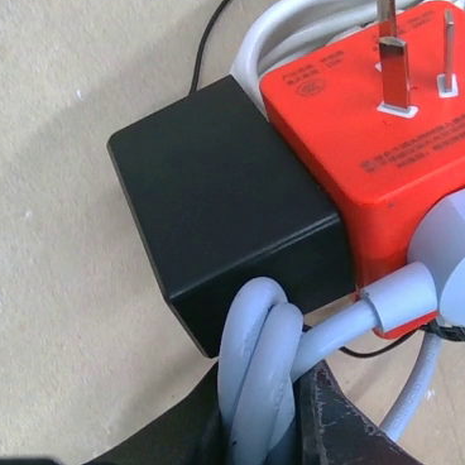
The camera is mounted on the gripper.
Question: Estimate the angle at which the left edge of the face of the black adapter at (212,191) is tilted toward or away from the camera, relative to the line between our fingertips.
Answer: away by 14°

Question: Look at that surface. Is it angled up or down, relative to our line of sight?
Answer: up

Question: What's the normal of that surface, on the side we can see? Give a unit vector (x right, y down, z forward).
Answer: [-0.34, -0.55, -0.76]

